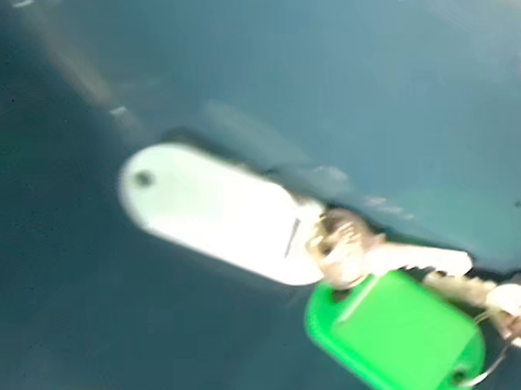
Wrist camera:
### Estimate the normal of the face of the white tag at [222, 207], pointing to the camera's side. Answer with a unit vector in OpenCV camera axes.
[-0.65, 0.13, -0.75]

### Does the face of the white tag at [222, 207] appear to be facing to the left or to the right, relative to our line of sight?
left

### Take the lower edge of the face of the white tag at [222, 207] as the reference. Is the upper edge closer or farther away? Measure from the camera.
closer

